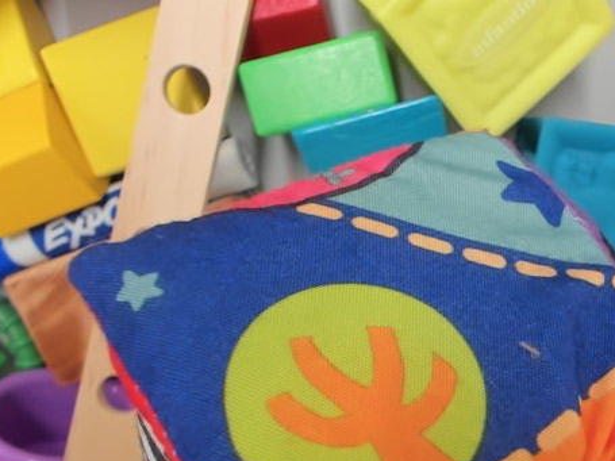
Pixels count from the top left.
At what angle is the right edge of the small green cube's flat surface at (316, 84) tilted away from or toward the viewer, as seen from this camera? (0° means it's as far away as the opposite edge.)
toward the viewer by 6 degrees
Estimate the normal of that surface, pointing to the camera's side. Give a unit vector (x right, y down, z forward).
(-0.12, 0.10, -0.99)
